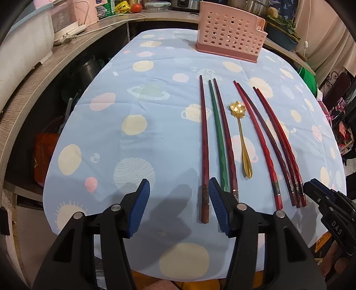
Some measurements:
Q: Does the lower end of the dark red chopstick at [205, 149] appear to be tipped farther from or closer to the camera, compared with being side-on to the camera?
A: Closer
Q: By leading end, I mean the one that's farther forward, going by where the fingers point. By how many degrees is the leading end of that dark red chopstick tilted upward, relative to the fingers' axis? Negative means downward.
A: 47
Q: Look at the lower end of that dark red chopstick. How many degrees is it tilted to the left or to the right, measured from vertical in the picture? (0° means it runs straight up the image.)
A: Right by 2 degrees
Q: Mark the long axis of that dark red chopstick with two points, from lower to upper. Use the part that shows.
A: [204, 223] and [200, 75]
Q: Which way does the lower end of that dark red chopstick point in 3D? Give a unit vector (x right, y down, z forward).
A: x=-0.06, y=0.89, z=-0.46
